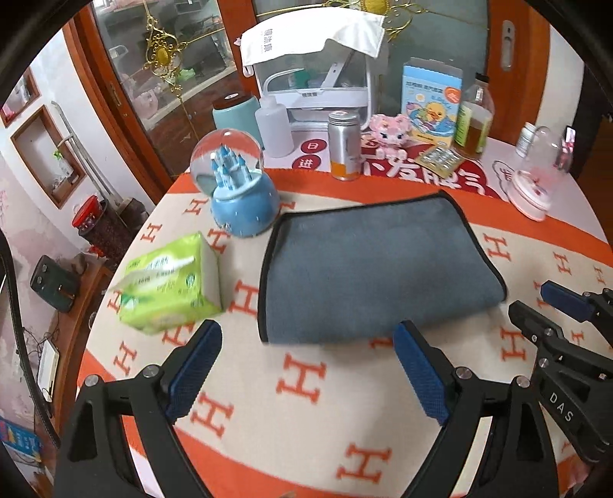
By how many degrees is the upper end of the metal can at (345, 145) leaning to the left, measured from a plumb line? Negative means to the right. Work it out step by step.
Ends: upper (342, 110); lower (347, 180)
Axis, lower to upper (right, down, forward): [-0.13, -0.67, -0.73]
Up: [-0.14, -0.58, -0.81]
Result: 1
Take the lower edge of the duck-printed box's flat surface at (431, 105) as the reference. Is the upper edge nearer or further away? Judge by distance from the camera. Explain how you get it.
Normal (right, down, forward): [-0.50, 0.74, -0.45]
Result: Nearer
